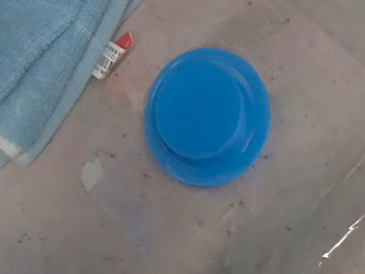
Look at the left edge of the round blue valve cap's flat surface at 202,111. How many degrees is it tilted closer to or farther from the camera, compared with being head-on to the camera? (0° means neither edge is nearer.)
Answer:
farther by 19 degrees
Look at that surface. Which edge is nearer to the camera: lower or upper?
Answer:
lower
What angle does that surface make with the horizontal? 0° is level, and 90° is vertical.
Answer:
5 degrees
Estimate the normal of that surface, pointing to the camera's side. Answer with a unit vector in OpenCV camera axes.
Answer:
x=-0.34, y=-0.30, z=-0.89
